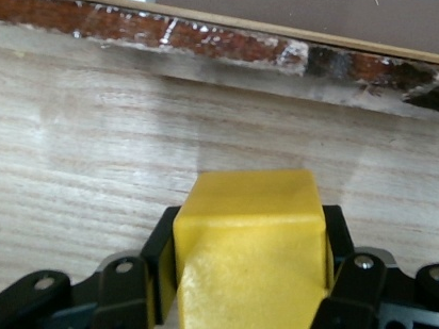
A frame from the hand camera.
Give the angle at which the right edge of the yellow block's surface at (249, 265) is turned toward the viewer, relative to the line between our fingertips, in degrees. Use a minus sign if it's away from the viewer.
-2
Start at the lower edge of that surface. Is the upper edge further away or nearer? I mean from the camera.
nearer
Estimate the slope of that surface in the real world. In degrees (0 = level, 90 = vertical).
3 degrees
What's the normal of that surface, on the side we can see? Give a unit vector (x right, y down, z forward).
(-0.10, 0.32, -0.94)
